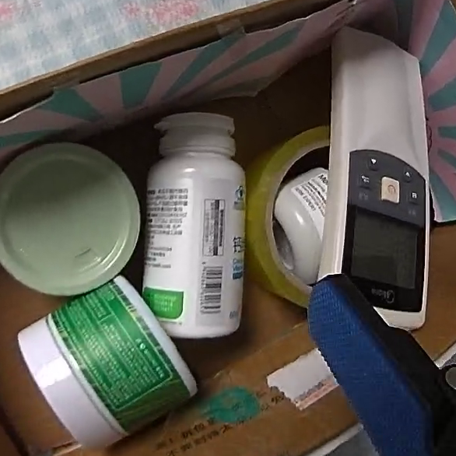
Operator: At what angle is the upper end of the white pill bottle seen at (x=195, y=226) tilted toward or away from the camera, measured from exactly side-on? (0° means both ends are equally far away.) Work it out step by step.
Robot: Ends: upper (x=194, y=113); lower (x=192, y=339)
Axis, lower to upper (right, down, forward): [-0.01, -1.00, 0.08]
Result: 5° away from the camera.
